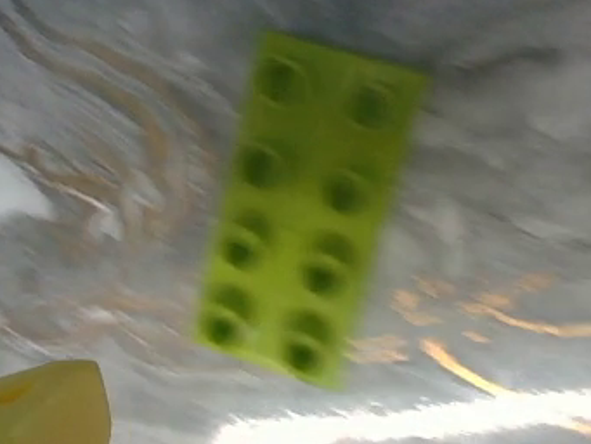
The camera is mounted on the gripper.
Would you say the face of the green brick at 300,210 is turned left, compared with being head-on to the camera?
yes
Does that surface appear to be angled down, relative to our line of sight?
yes
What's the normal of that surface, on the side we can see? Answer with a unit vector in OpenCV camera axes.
(-0.26, 0.26, -0.93)
